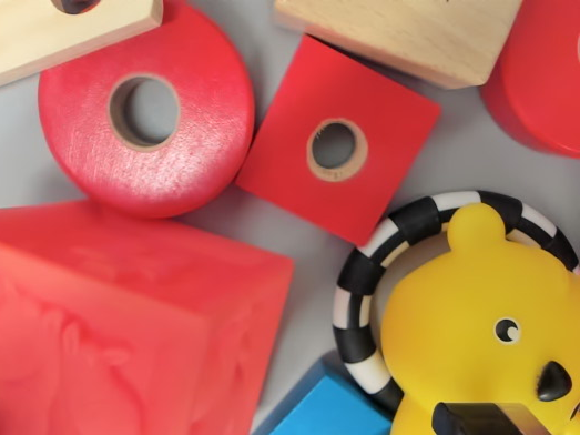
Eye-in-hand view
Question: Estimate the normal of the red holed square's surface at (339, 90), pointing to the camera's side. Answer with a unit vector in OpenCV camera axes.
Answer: (0.07, 0.20, -0.98)

